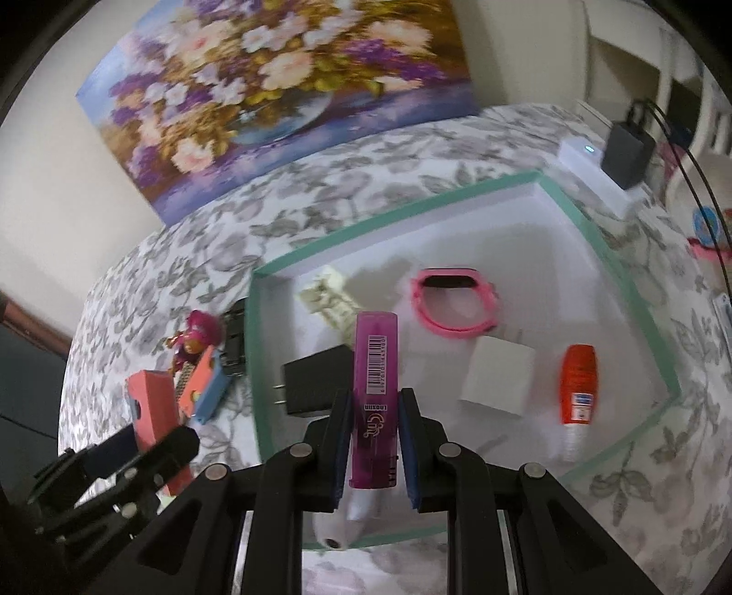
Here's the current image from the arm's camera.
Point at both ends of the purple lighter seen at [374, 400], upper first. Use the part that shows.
[374, 311] and [373, 489]
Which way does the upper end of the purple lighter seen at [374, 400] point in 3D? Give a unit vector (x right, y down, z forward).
[0.01, -0.92, 0.38]
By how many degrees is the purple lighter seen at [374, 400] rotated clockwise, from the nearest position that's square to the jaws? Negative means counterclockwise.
0
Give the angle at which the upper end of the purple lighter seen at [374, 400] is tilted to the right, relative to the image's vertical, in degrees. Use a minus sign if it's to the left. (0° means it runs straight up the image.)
0
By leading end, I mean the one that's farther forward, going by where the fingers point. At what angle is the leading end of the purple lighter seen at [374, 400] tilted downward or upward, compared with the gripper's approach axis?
58 degrees up
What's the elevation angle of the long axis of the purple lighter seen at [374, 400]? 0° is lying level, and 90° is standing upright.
7 degrees
